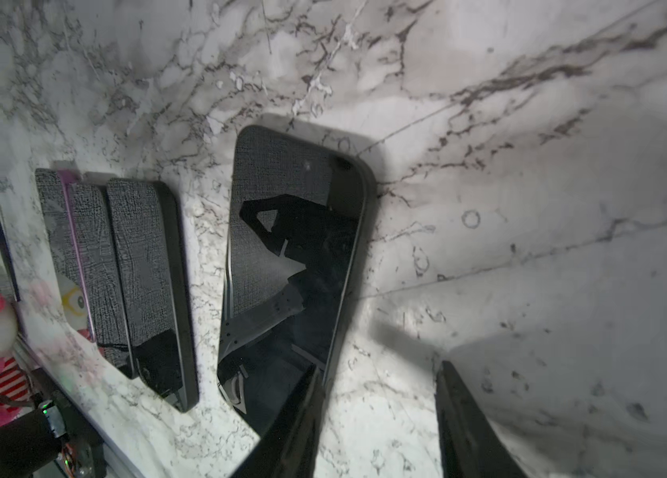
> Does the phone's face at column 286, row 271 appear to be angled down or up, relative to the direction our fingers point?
Up.
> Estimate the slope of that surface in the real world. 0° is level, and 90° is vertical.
0°.
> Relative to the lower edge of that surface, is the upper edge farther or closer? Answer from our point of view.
Closer.
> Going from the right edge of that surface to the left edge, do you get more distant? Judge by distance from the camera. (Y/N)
Y
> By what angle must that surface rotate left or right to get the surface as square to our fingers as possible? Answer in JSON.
{"turn": "right", "degrees": 29}
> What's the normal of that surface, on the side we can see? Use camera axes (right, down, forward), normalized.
x=-0.58, y=0.18, z=-0.80
